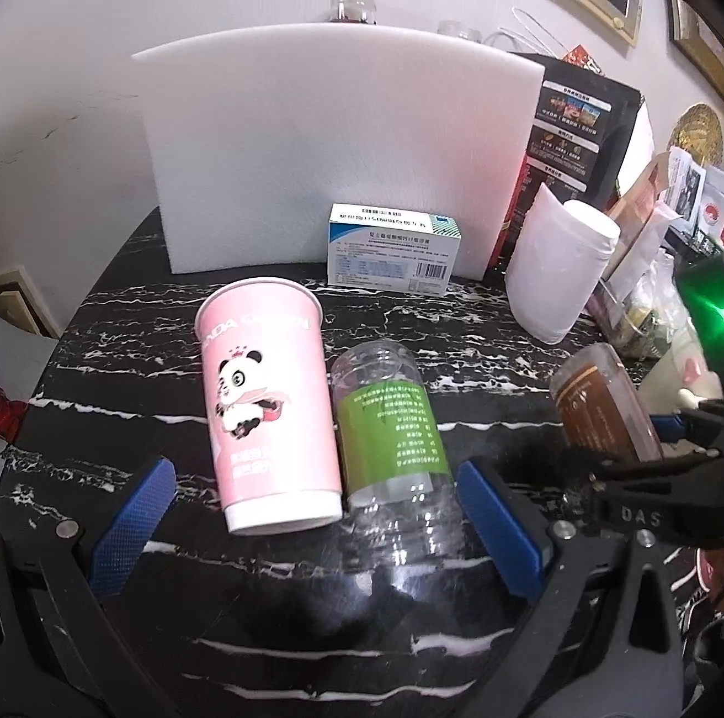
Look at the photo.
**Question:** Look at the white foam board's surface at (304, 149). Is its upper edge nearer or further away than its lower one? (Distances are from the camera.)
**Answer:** Nearer.

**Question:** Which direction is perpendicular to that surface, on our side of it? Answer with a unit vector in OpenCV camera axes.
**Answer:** (0.02, 0.79, -0.61)

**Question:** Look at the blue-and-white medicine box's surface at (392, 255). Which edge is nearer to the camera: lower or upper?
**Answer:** Upper.

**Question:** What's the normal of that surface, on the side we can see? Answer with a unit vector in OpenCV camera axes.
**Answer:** (-0.04, 0.75, -0.66)

